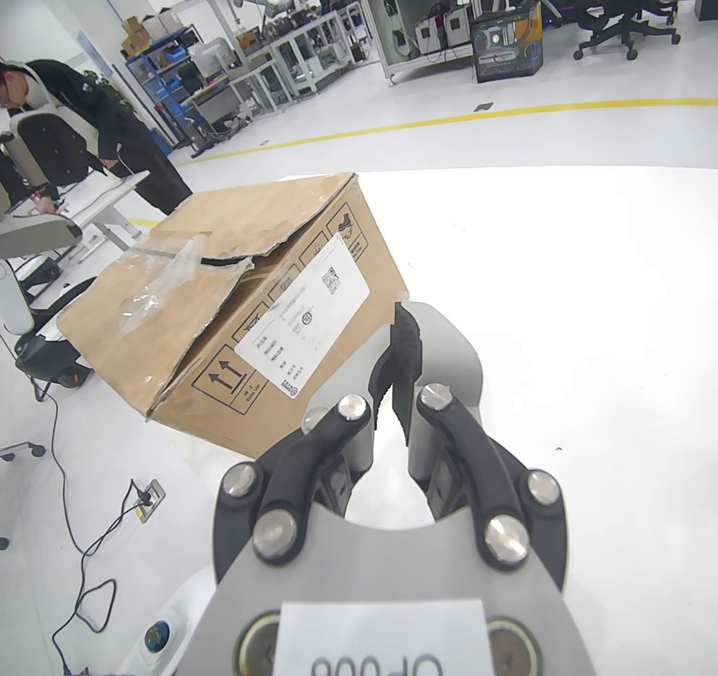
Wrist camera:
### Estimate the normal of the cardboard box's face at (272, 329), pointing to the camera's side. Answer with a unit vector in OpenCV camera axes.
(0.74, 0.21, -0.64)

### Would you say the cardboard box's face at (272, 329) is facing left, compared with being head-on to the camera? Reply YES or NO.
NO

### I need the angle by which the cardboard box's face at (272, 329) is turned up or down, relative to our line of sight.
down by 13 degrees

